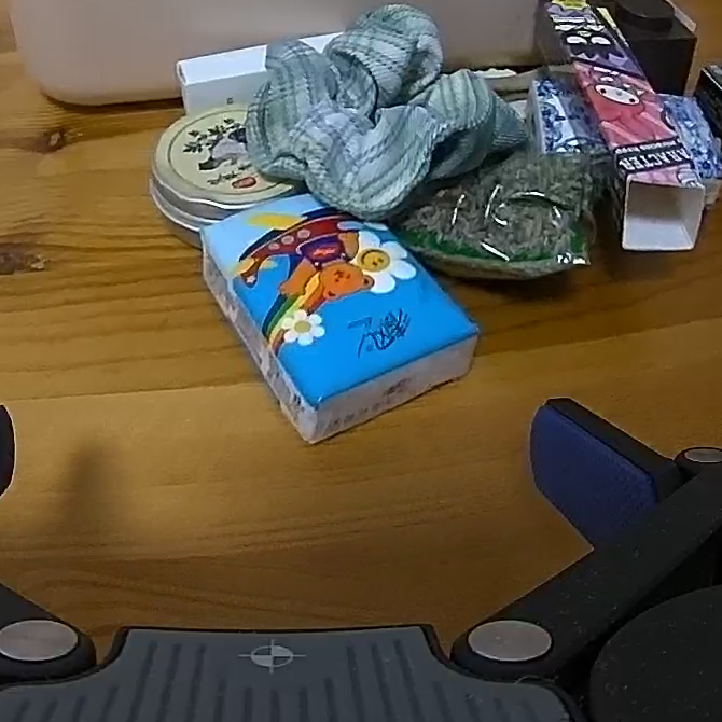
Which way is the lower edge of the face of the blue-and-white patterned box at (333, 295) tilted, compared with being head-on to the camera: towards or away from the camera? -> towards the camera
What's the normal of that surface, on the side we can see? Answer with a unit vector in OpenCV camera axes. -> [0.04, -0.58, -0.81]
